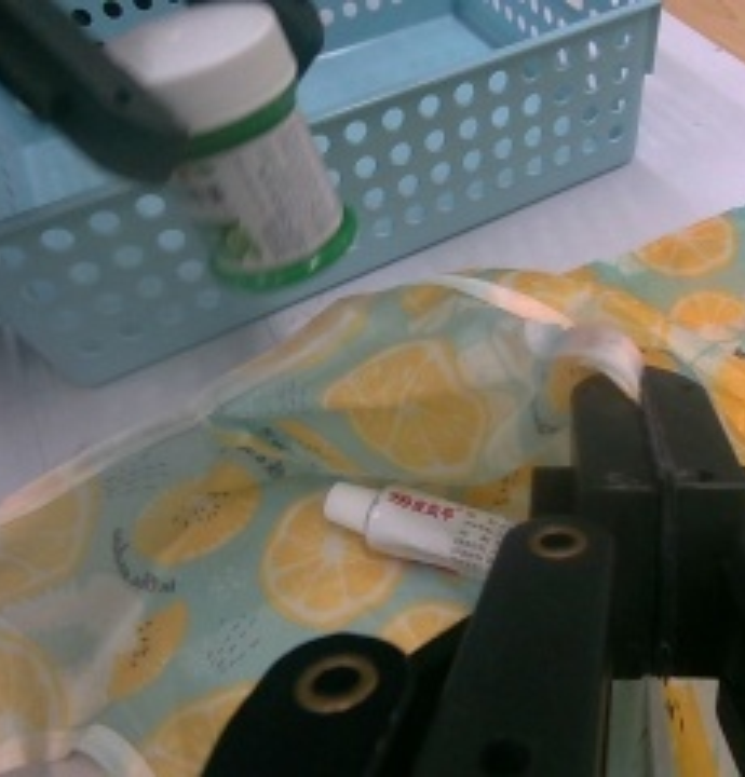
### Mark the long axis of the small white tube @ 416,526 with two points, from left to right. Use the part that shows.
327,497 and 503,554

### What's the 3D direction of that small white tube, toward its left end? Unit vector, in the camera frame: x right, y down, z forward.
(-0.84, -0.23, 0.50)

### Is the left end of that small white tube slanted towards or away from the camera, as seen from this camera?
Away from the camera

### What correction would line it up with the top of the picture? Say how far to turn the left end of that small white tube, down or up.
Turn it down by 18°

